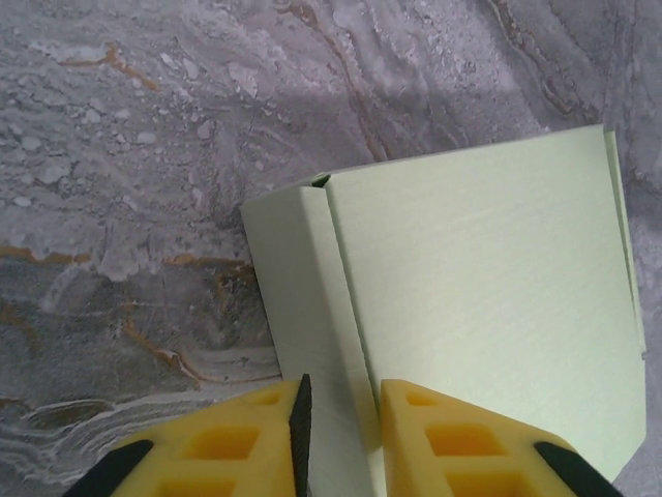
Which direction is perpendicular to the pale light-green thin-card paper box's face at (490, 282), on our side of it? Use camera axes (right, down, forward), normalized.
x=0.54, y=-0.04, z=-0.84
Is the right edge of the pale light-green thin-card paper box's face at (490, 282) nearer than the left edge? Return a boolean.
False
